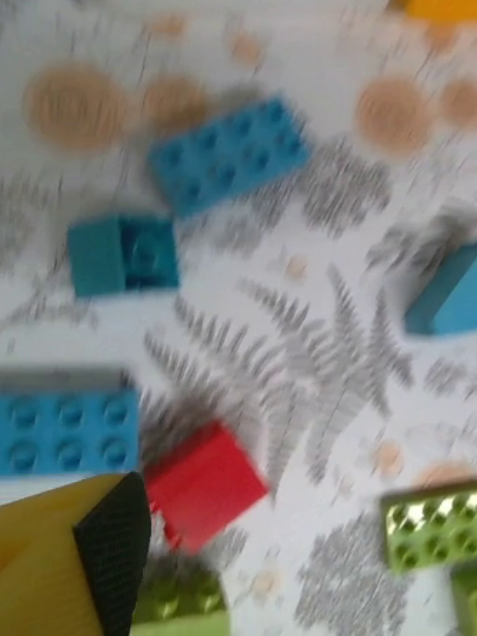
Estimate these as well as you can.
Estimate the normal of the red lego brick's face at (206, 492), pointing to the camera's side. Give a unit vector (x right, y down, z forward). (0.09, 0.01, -1.00)
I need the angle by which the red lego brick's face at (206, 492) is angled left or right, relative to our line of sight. Right by 2 degrees.
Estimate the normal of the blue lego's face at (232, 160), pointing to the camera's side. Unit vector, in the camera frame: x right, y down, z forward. (0.15, -0.02, -0.99)
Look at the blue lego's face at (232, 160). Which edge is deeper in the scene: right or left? The right edge.
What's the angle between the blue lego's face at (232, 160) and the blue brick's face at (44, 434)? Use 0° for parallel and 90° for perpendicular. 1 degree.
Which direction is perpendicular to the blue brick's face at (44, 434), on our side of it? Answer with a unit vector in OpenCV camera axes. (0.15, -0.04, -0.99)
